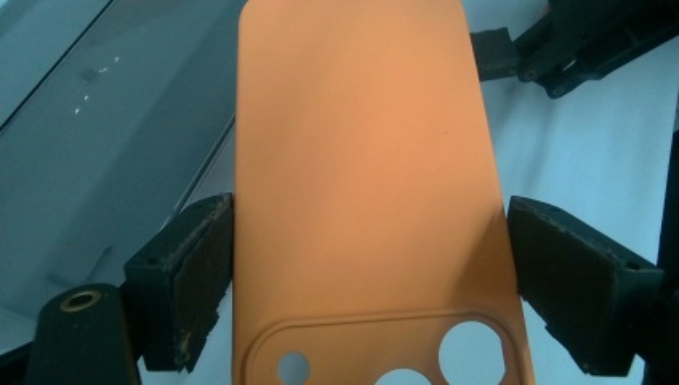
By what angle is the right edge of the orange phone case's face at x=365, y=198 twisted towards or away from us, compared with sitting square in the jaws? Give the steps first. Normal (right, down, forward): [-0.02, -0.28, -0.96]
Line between the fingertips: [1.00, 0.00, 0.00]
Result: towards us by 1 degree
